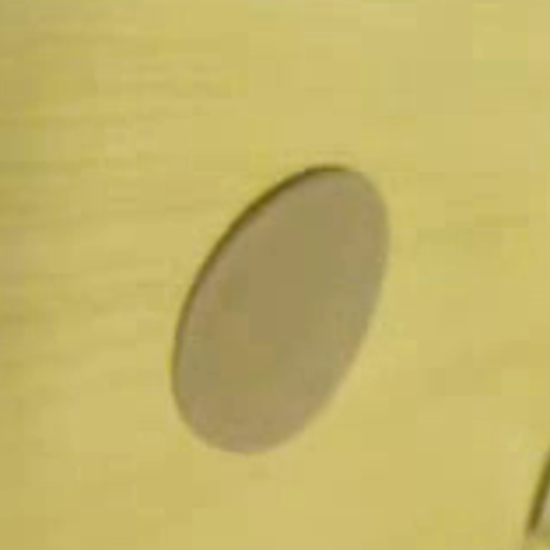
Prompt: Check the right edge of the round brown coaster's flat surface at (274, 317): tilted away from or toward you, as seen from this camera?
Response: away

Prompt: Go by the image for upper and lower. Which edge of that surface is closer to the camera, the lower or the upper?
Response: upper

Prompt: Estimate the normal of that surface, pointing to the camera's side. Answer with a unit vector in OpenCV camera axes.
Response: x=0.73, y=0.41, z=-0.55

